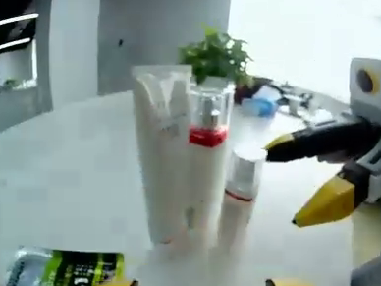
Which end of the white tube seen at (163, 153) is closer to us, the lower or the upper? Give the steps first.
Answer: Ends: upper (162, 65); lower (167, 243)
Axis, lower to upper (right, down, forward): x=0.03, y=-0.93, z=-0.36
Result: The upper end
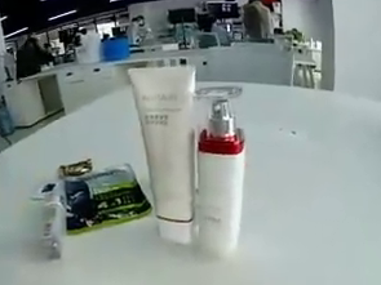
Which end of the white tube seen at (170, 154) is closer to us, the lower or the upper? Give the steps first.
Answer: Ends: upper (159, 65); lower (177, 243)
Axis, lower to upper (right, down, forward): x=-0.06, y=-0.94, z=-0.33
Result: The upper end
